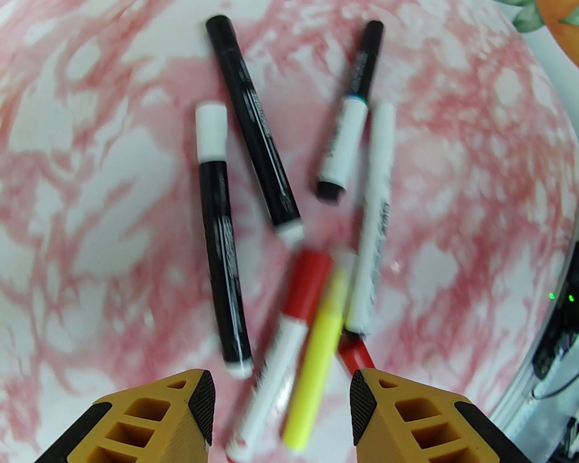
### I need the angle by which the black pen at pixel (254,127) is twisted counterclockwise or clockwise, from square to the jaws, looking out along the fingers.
counterclockwise by 21°

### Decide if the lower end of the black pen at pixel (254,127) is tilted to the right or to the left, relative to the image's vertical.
to the right

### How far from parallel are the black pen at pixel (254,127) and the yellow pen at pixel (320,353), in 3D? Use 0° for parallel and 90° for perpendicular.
32°

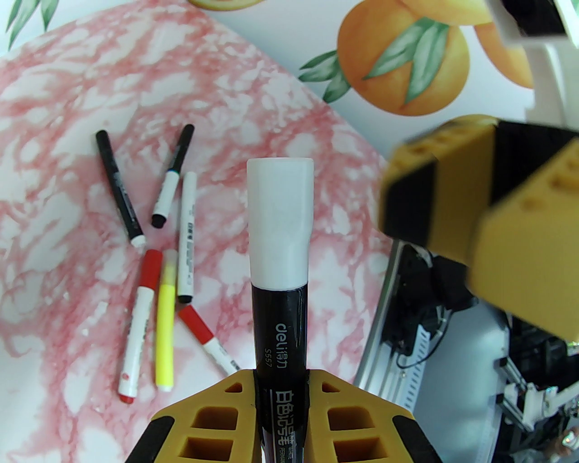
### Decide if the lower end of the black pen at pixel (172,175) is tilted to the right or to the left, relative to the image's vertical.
to the left

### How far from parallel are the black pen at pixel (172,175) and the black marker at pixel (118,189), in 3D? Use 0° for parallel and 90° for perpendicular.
38°

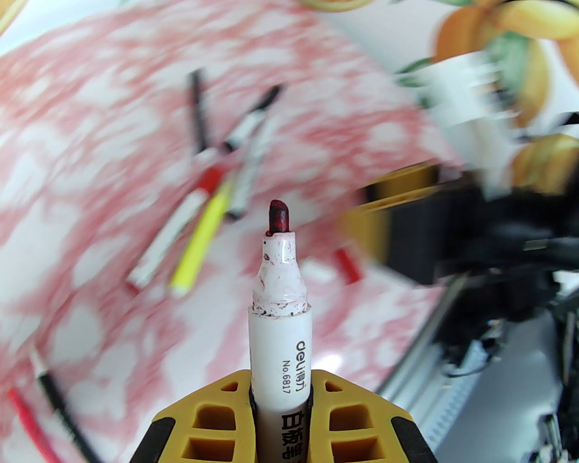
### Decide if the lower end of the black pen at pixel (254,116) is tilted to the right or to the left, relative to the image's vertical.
to the left

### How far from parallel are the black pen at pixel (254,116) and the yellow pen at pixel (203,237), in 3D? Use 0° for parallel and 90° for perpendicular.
6°

